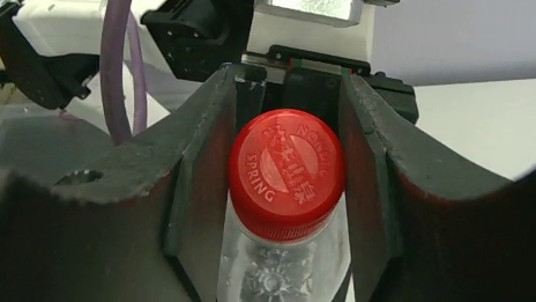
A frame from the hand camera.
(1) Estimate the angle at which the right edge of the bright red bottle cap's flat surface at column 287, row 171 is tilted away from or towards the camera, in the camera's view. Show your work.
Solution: Normal (right, down, forward): x=0.02, y=-0.35, z=-0.94
Result: 3 degrees away.
